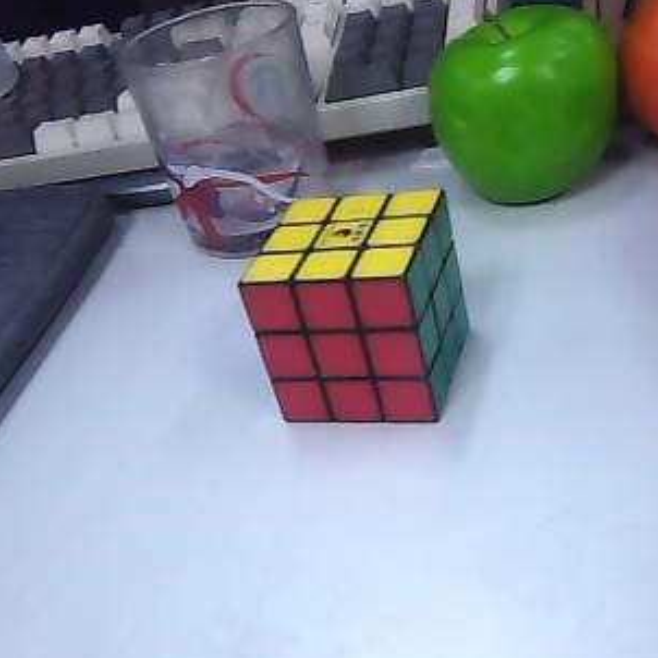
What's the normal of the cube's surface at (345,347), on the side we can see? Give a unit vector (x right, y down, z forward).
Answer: (-0.29, 0.57, -0.77)
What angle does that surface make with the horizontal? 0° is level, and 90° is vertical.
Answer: 90 deg
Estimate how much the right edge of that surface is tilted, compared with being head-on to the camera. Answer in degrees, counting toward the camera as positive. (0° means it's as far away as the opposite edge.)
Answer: 20
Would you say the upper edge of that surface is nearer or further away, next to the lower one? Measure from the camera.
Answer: nearer
